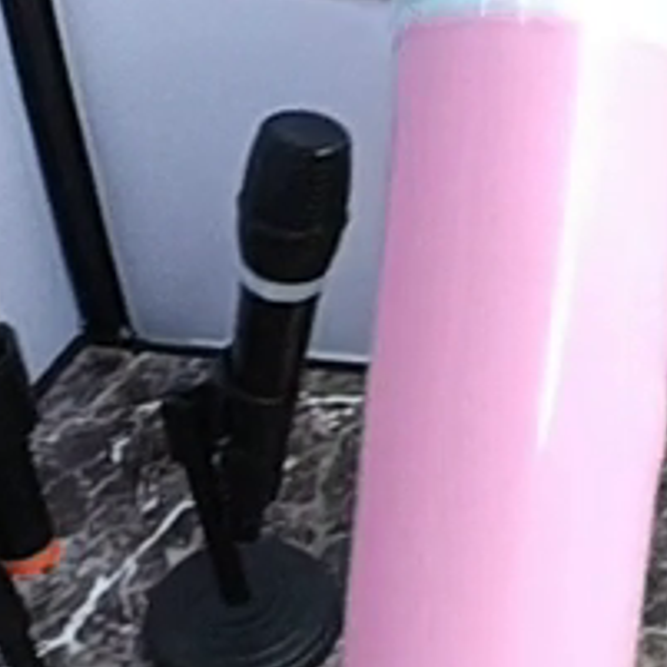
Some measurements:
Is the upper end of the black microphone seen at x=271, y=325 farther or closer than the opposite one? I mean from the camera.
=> closer
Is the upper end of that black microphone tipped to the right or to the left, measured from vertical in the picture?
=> to the right
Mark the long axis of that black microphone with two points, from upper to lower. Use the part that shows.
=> x=307, y=111 and x=239, y=539
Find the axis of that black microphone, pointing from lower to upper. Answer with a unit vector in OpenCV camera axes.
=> x=0.16, y=-0.76, z=-0.63
